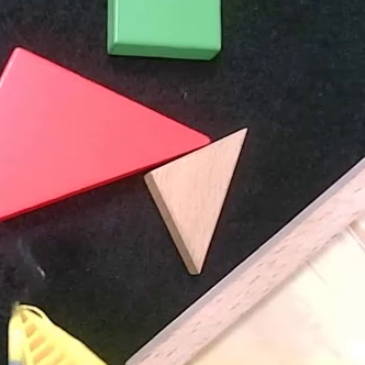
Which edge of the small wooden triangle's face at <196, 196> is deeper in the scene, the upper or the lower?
The upper edge
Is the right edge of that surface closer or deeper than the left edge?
Deeper
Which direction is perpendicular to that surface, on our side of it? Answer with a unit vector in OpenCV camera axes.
(0.36, -0.16, -0.92)
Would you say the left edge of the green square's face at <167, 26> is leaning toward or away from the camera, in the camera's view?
Toward the camera
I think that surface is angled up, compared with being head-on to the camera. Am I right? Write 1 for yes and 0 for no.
1
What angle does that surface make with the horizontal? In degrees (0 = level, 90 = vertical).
2 degrees
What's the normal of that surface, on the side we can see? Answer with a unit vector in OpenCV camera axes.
(0.38, -0.19, -0.91)
